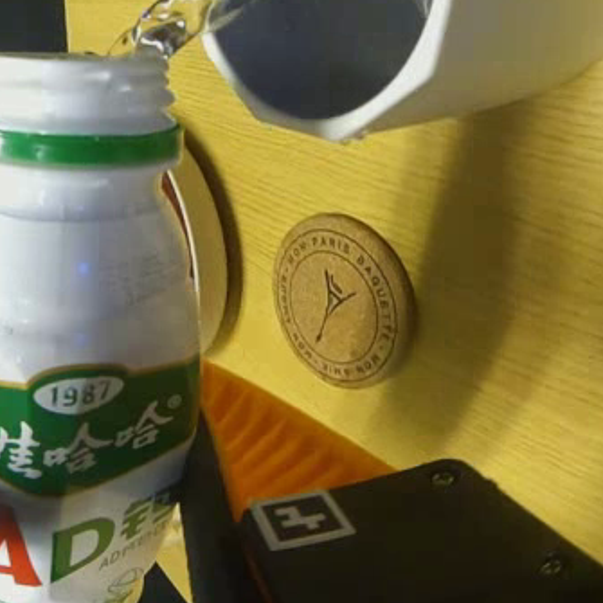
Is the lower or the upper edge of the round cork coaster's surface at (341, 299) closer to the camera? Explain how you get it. Normal (right, down, forward): (-0.74, 0.27, -0.61)
Result: Upper.
